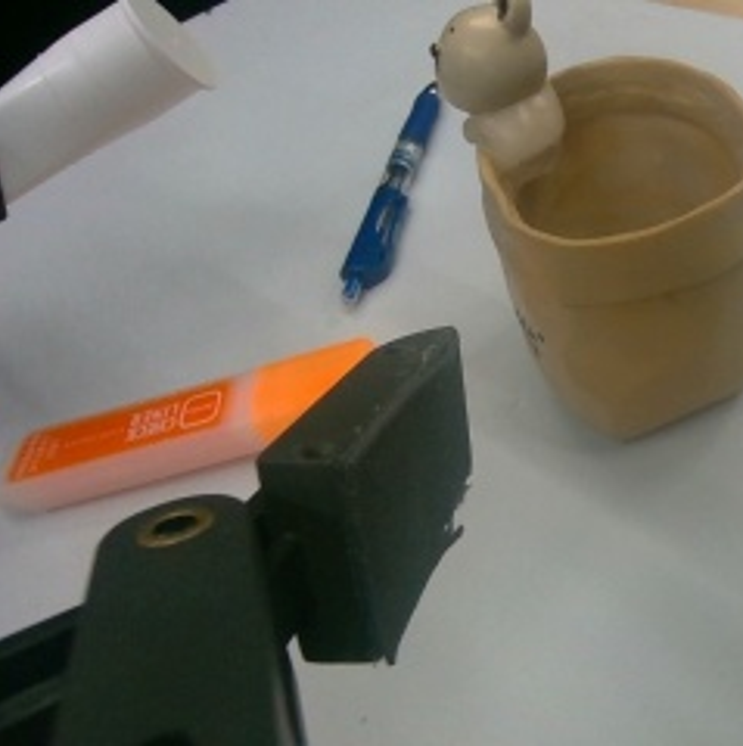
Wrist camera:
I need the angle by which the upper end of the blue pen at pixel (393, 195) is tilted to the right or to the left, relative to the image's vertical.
20° right.
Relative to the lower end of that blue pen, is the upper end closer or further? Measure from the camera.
Further.
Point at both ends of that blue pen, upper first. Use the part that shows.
(434, 83) and (353, 304)
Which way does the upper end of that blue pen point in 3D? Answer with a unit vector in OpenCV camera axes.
(0.23, -0.78, 0.58)
